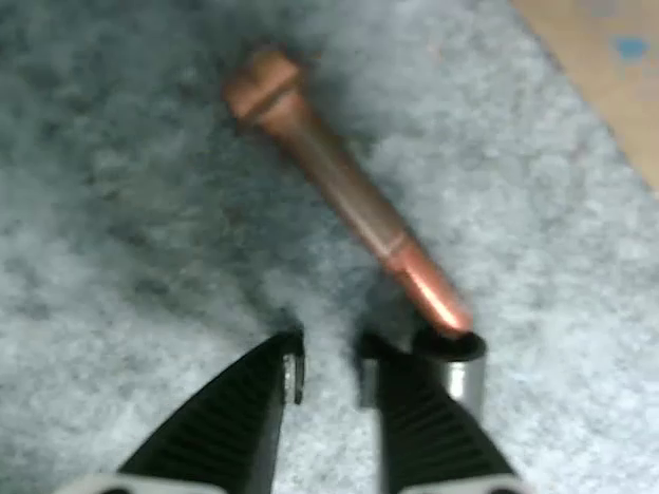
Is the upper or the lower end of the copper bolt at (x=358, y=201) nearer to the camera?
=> upper
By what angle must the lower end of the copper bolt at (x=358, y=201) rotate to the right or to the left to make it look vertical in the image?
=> turn it 39° left
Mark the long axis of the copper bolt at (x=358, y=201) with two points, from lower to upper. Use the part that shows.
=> (x=465, y=333) and (x=245, y=62)
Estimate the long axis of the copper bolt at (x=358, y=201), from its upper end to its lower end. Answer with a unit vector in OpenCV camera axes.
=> (0.63, 0.72, 0.29)
